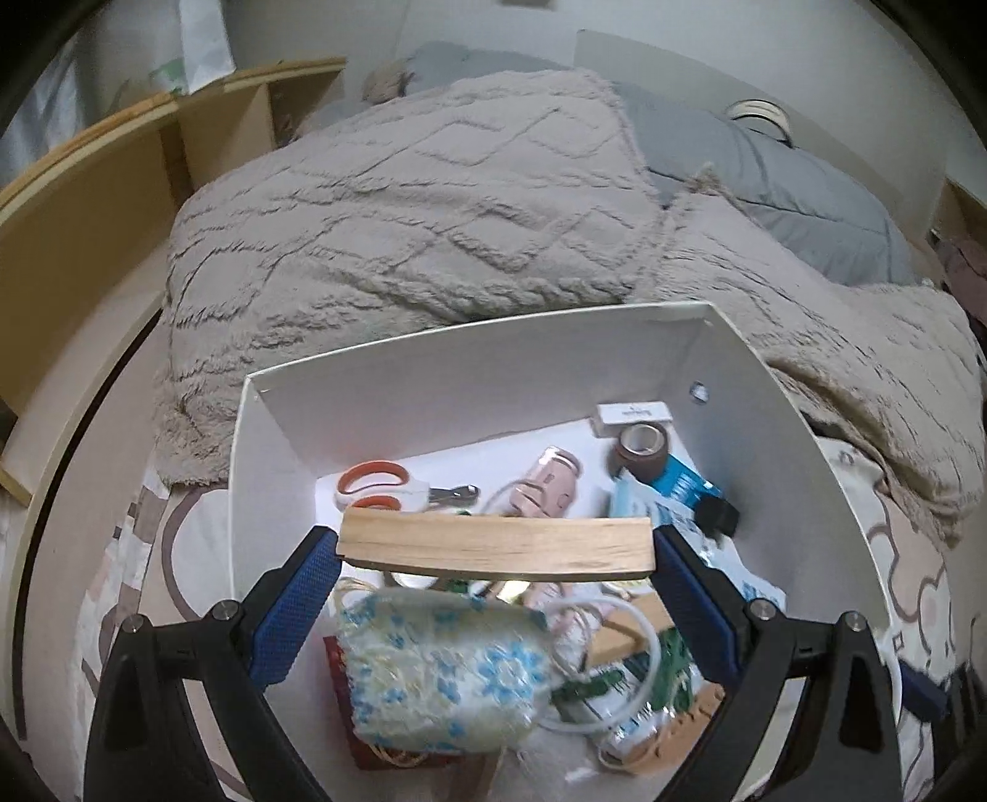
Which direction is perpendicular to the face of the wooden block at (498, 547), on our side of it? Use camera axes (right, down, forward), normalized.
x=-0.04, y=-0.62, z=-0.79
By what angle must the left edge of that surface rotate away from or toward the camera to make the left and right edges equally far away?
Turn it toward the camera by 2°.
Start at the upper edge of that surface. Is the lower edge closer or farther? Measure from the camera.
Closer.
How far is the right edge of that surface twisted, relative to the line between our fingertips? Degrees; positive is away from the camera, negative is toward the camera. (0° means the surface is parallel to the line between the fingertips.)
-4
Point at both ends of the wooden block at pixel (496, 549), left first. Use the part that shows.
(338, 535) and (655, 549)
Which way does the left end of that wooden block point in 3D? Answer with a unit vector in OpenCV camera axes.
x=-1.00, y=-0.02, z=0.07
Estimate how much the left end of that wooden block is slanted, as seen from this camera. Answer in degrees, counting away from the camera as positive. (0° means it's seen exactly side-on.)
3
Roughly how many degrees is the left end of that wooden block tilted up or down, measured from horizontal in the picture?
Up by 3°.
